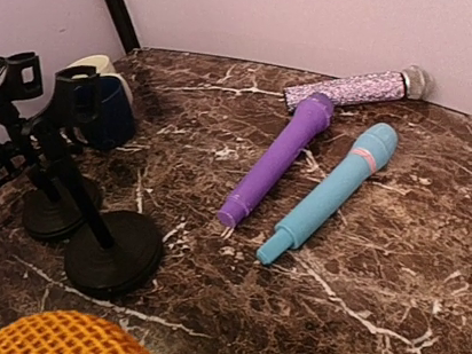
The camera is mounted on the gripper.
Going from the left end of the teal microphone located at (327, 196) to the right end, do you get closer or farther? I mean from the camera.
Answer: Farther.
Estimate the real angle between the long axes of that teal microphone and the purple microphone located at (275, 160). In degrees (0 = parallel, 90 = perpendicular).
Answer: 11°.
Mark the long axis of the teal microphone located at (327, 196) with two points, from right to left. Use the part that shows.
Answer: (392, 129) and (259, 259)
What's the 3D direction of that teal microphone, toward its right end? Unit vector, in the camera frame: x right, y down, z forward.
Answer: (0.72, -0.57, 0.39)
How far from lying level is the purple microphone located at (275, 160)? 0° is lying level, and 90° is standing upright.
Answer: 4°.
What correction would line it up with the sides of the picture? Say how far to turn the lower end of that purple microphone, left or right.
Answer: Turn it right by 40°.
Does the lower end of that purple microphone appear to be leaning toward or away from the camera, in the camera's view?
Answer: Toward.
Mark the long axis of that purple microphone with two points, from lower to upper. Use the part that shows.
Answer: (222, 222) and (327, 96)
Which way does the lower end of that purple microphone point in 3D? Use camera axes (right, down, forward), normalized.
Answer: (-0.59, 0.63, -0.50)
